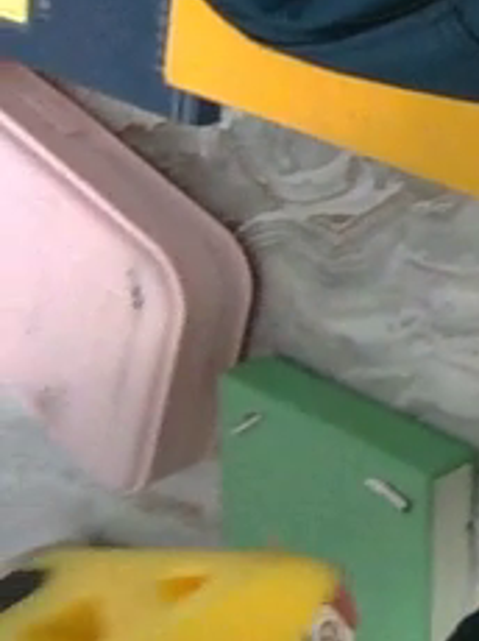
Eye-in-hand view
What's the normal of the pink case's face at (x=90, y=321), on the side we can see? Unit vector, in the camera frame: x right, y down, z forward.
x=-0.81, y=0.24, z=-0.53

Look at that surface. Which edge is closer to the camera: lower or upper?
Upper

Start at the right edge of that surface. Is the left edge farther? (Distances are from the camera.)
Yes

